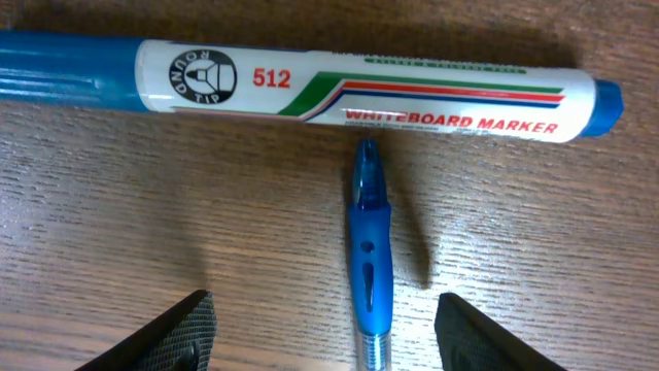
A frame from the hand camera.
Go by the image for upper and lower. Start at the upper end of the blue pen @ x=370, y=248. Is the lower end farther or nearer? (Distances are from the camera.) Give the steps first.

Ends: lower x=373, y=370; upper x=367, y=140
Axis, upper to lower (right, down, forward): x=0.07, y=0.94, z=0.32
Result: Farther

